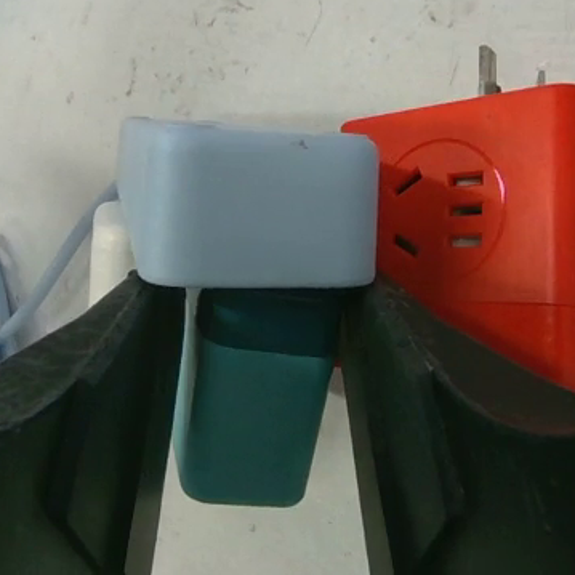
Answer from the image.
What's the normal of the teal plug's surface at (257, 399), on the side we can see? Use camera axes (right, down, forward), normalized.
(0.11, 0.32, -0.94)
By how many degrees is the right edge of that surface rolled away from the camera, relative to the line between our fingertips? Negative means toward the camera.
5
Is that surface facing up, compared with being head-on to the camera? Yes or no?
no
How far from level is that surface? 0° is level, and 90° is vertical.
55 degrees
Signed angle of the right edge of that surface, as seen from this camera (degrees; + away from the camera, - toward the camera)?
5
